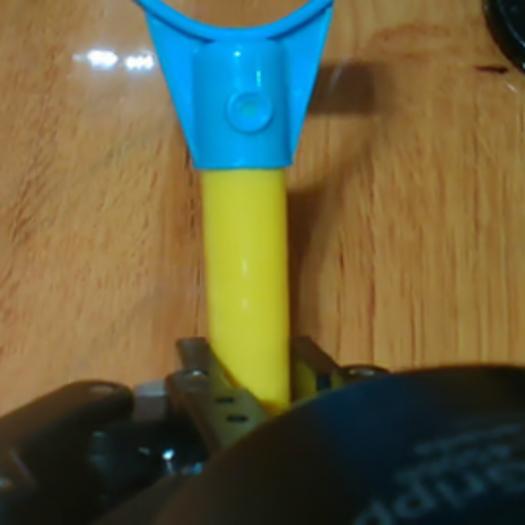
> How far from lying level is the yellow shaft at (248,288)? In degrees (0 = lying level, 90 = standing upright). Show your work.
Ends: upper (241,169); lower (256,412)
Axis, lower to upper (right, down, forward): [-0.05, -0.98, -0.17]
Up: [0.09, -0.29, -0.95]
Result: 26°.
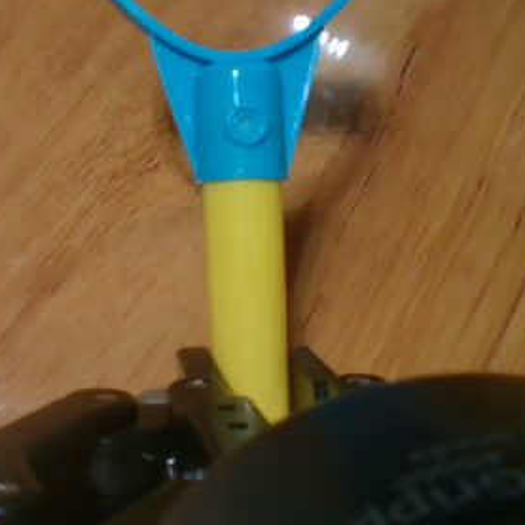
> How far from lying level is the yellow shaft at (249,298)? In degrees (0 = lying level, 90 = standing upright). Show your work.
Ends: upper (236,180); lower (261,422)
Axis, lower to upper (right, down, forward): [-0.09, -0.99, -0.04]
Up: [0.12, -0.29, -0.95]
Result: 18°.
